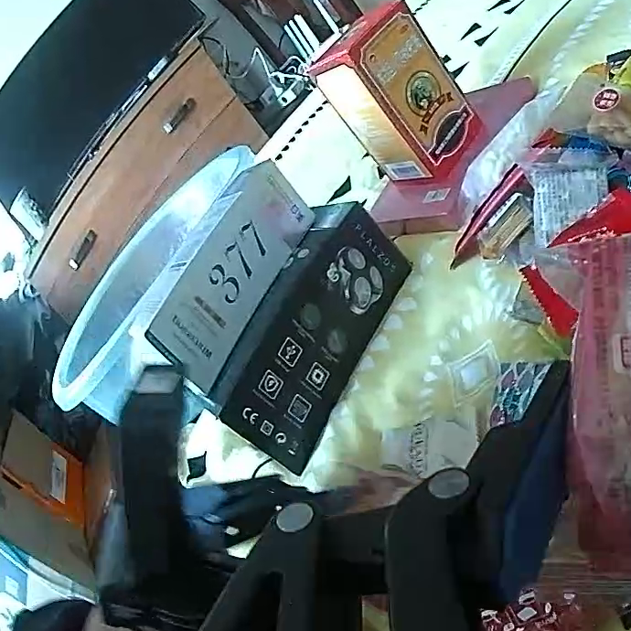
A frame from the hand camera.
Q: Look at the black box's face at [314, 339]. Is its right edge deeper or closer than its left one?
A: Deeper
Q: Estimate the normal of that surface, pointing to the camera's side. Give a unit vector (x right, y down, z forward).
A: x=0.43, y=0.03, z=-0.90
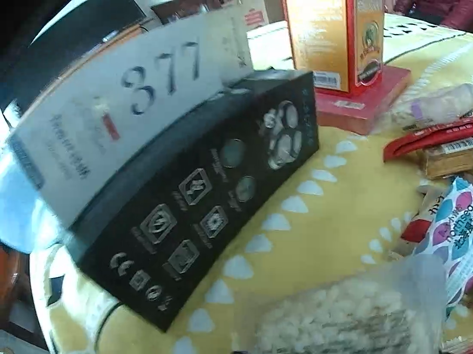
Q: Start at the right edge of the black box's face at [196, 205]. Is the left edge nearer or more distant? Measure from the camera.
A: Nearer
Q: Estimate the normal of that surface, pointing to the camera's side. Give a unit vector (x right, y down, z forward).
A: x=0.67, y=0.14, z=-0.73
